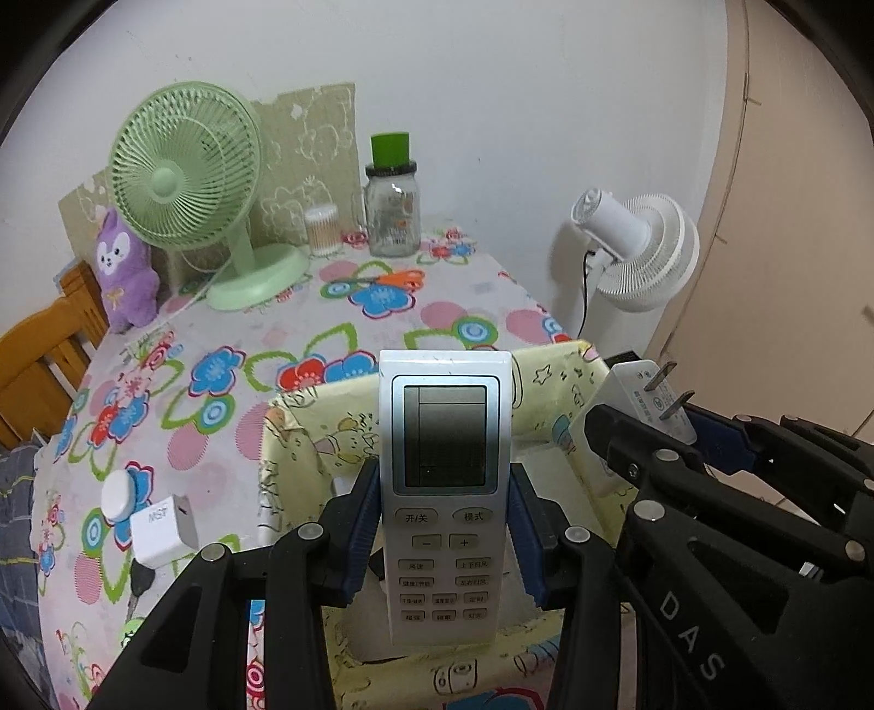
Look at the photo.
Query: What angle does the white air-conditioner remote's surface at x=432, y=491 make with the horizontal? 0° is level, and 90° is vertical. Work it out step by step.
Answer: Normal (right, down, forward): (0.03, -0.07, -1.00)
Up: (0.00, -0.73, -0.69)
Result: 43°
